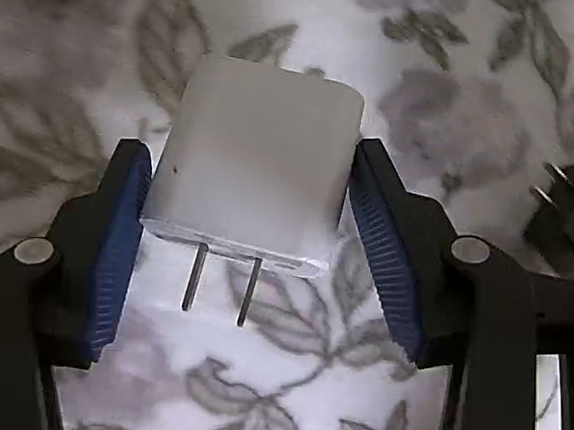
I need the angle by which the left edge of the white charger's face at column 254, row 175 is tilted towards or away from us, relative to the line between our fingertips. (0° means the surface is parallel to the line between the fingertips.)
4 deg towards
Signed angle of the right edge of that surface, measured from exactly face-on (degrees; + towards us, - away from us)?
-6
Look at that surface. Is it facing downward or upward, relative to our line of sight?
up
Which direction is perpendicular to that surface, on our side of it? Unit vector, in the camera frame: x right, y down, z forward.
[0.15, -0.07, -0.99]
